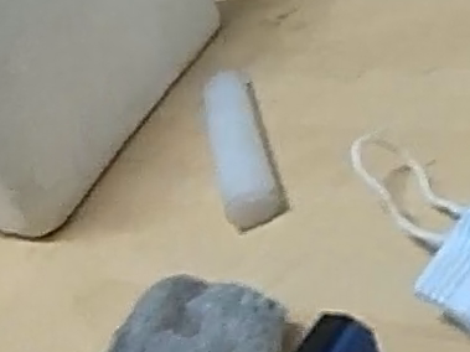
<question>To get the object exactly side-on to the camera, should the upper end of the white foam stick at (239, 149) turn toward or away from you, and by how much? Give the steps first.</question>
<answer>Ends: upper (222, 71); lower (260, 227)
Axis, lower to upper (right, down, forward): x=-0.13, y=-0.53, z=0.84
Result: Turn it 60 degrees toward me.</answer>
